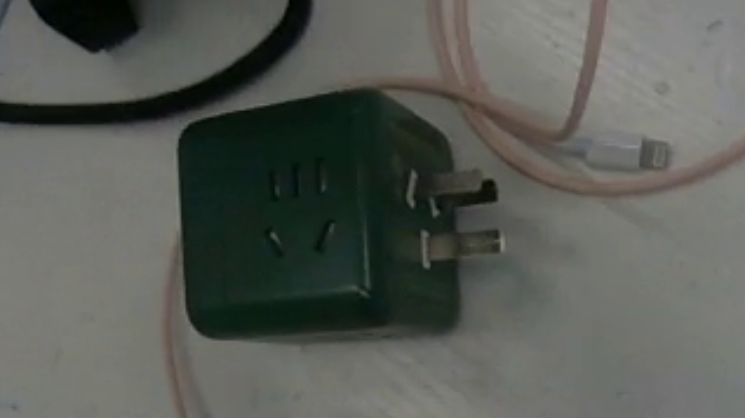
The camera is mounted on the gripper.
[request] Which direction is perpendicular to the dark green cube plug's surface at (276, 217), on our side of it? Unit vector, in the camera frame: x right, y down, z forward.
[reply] (-0.41, -0.16, -0.90)
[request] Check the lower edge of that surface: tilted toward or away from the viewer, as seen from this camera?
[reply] toward the viewer
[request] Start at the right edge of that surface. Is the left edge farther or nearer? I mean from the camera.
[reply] farther
